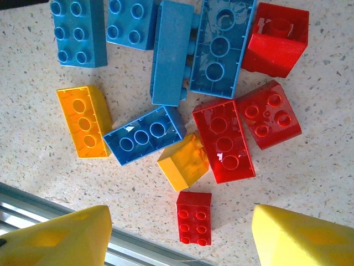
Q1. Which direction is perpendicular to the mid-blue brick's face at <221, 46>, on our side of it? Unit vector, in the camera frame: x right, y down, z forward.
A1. [-0.23, 0.36, -0.90]

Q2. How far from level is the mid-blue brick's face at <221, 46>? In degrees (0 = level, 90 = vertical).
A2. 1°

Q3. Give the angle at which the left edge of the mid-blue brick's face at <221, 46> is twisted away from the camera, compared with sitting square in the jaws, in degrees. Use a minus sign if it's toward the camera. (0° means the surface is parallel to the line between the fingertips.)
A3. 13

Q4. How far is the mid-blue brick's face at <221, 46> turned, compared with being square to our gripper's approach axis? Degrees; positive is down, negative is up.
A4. -4

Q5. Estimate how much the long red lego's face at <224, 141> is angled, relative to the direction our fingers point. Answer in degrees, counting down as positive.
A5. -6

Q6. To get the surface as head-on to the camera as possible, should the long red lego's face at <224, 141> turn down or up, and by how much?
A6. turn it 21° up

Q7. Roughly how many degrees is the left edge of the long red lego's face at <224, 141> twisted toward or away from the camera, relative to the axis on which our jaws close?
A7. 10° away from the camera

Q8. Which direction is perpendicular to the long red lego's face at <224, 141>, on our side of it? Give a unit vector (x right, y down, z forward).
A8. [-0.18, 0.33, -0.93]

